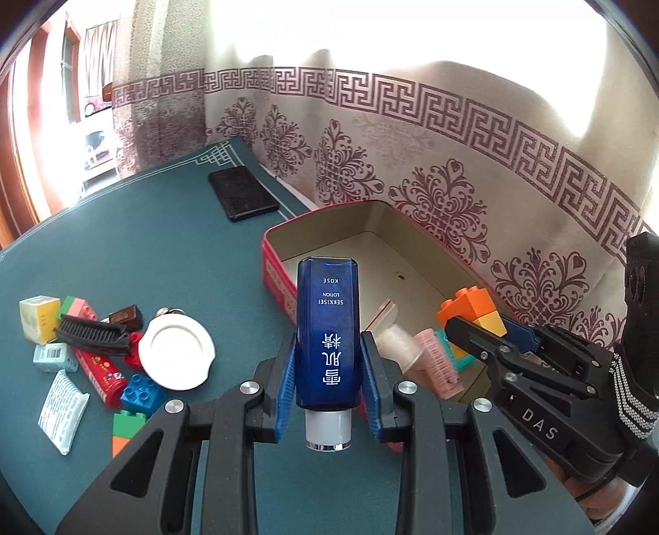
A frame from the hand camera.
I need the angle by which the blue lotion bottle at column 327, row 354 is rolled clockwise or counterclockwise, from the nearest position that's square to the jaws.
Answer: 0°
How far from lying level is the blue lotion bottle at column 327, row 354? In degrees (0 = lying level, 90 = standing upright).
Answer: 28°
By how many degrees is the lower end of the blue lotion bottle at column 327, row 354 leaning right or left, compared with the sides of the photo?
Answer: 1° left
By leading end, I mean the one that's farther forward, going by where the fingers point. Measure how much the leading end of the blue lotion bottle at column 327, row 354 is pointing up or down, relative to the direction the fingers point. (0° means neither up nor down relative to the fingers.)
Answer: 61° up
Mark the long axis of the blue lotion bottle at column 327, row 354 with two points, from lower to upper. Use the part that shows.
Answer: column 326, row 450 and column 327, row 257
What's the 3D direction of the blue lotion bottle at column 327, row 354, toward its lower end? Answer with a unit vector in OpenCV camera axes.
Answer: x=-0.01, y=0.97, z=-0.26
